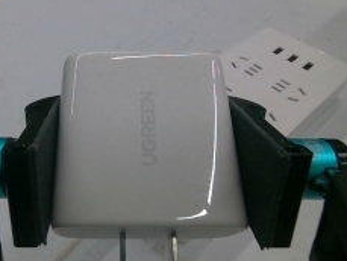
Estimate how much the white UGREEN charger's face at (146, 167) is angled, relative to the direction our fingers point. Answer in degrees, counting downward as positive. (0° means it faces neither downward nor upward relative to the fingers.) -41
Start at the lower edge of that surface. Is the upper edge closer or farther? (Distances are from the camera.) Farther
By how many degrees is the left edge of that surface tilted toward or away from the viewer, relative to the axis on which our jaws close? 3° away from the viewer
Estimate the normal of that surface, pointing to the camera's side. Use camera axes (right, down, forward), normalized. [0.12, -0.37, -0.92]
